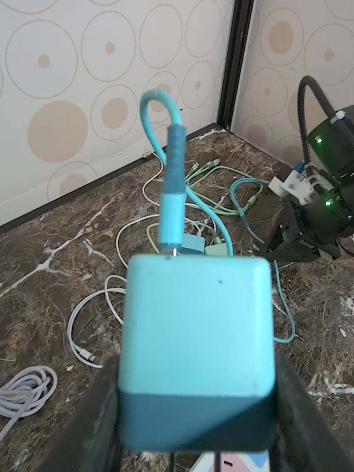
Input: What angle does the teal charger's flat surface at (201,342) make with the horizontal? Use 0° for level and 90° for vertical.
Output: 34°
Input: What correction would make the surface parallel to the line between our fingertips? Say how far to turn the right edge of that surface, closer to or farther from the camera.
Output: 0°
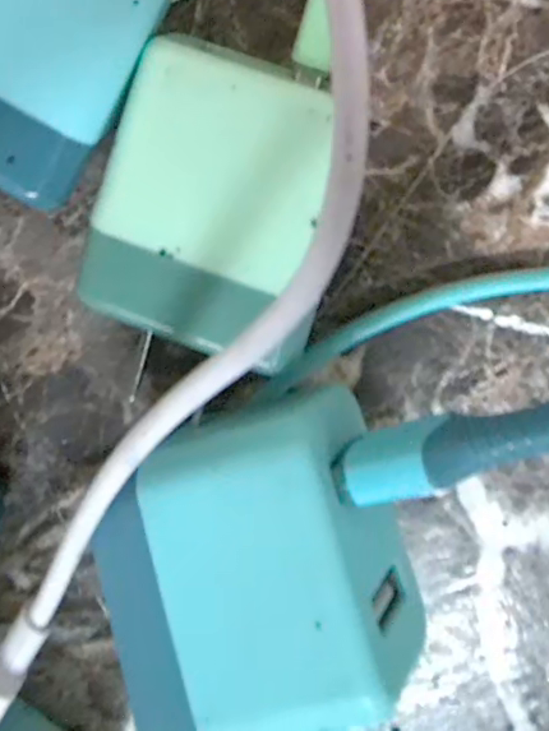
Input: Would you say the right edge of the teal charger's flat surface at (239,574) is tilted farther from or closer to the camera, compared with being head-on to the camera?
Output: Closer to the camera
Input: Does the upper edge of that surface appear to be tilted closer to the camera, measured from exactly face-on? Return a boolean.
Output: True
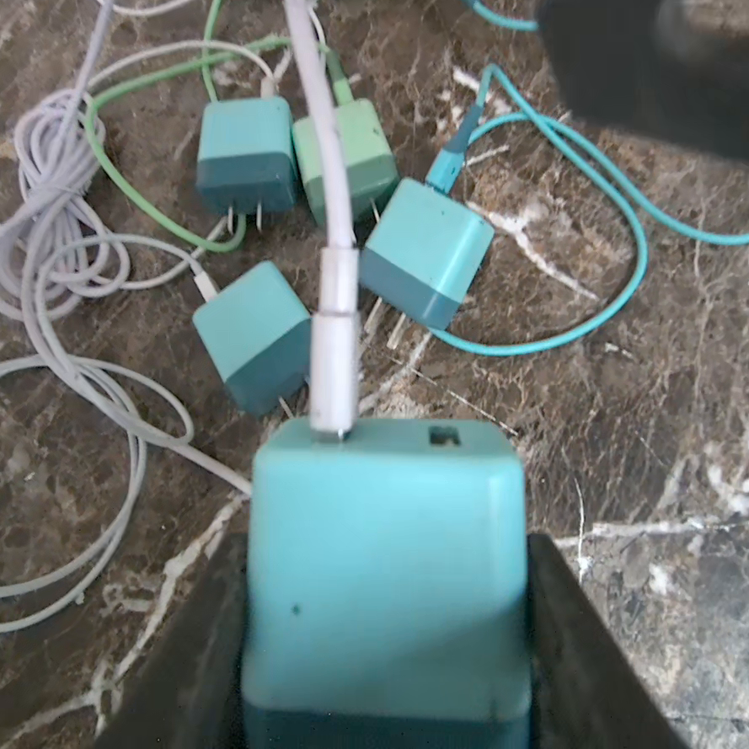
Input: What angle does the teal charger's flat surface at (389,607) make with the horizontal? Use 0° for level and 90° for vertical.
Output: 15°
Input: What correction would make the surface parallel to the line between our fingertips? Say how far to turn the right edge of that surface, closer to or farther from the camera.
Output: Turn it farther from the camera by 2°
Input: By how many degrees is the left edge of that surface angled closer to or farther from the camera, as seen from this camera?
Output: Farther from the camera by 1°
